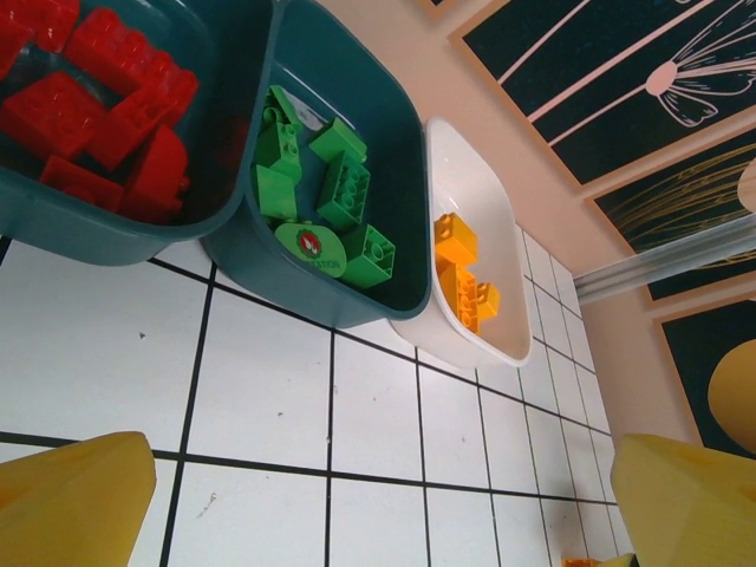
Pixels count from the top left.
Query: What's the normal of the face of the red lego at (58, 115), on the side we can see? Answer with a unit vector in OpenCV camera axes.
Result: [0.66, -0.31, -0.68]
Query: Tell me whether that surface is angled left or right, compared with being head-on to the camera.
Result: Right.
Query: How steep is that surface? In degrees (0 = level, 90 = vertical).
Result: 7°.
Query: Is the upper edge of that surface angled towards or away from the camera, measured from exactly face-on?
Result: Away.
